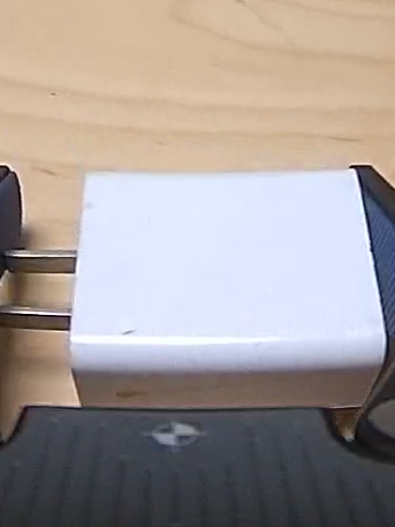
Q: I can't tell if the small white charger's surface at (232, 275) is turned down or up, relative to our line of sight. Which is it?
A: up
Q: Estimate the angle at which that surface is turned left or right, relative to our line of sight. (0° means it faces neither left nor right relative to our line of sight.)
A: left by 3 degrees
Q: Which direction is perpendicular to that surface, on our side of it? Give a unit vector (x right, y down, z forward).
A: (-0.08, -0.59, -0.80)
